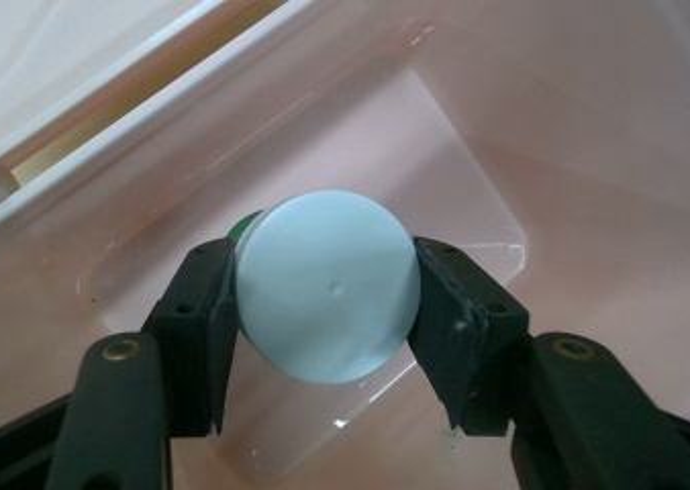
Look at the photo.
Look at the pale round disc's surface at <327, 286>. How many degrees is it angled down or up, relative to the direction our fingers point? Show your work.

Normal (right, down, forward): x=0.24, y=-0.02, z=-0.97
Fingers: x=-0.14, y=-0.30, z=0.94
Result: Up by 18 degrees

